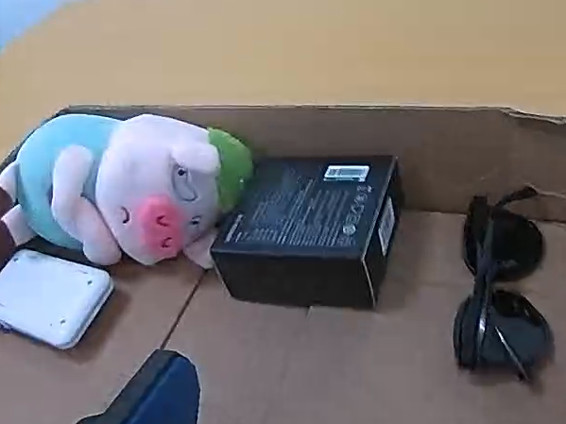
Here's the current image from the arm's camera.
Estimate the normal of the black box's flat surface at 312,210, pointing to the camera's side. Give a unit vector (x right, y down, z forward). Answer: x=-0.24, y=-0.76, z=-0.61
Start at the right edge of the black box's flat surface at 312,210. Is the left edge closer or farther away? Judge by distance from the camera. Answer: farther away
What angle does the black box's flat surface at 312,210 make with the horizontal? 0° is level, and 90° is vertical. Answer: 3 degrees
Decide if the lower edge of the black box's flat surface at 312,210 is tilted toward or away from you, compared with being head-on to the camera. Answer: toward
